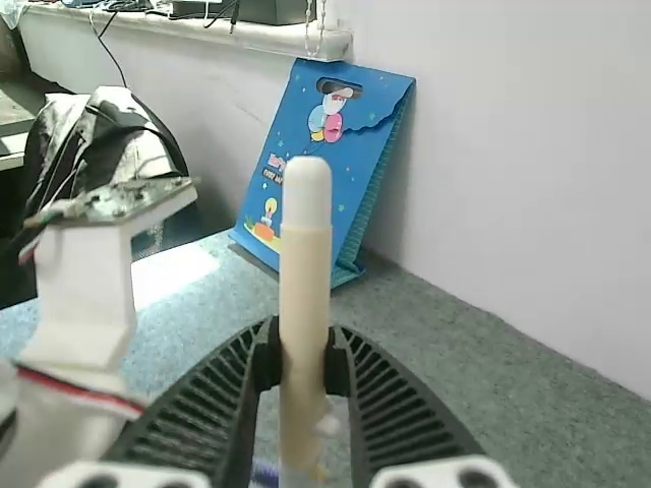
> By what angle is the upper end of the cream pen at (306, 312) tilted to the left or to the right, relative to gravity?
Right by 3°
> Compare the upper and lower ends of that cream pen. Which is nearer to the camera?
Upper
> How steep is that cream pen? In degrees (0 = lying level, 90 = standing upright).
70°
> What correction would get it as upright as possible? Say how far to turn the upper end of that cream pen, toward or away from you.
Turn it toward me by 20°
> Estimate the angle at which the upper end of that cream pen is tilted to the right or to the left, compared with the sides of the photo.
Right by 1°
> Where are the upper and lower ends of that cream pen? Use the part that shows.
(310, 156) and (301, 487)
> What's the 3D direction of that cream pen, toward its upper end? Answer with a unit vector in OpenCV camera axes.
(0.03, -0.97, -0.22)
